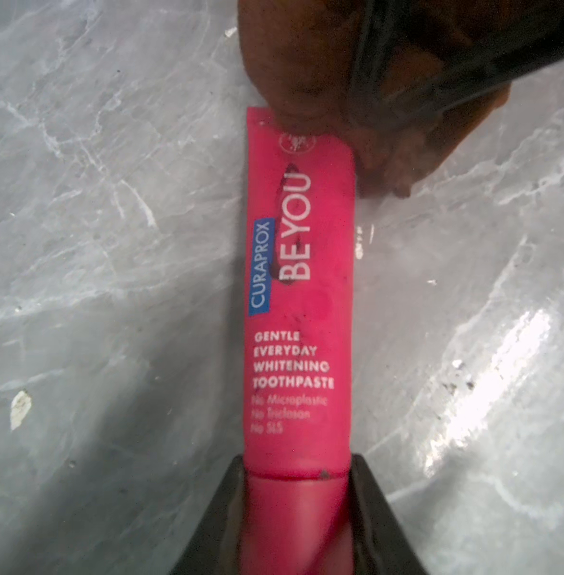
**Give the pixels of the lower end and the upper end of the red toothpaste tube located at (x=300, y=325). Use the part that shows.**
(x=293, y=574) and (x=304, y=109)

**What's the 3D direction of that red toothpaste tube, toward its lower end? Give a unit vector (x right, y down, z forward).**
x=-0.04, y=0.97, z=-0.24

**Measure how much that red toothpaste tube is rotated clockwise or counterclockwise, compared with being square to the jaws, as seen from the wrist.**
2° clockwise.

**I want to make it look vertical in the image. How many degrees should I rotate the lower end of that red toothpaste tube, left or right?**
Turn it 1° right.

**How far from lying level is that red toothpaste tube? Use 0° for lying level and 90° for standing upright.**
3°.

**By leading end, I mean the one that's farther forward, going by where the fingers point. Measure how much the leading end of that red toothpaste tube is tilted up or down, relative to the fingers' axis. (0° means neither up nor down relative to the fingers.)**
49° up.

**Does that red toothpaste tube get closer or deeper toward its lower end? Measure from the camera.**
Closer.

